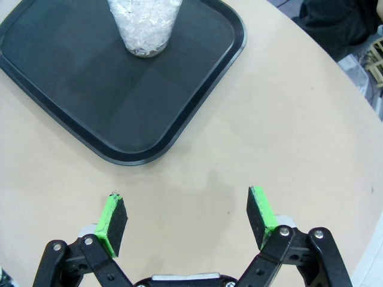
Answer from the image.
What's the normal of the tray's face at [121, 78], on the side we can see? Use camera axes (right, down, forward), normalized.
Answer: [0.17, -0.08, -0.98]
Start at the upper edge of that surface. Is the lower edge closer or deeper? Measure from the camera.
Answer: Closer
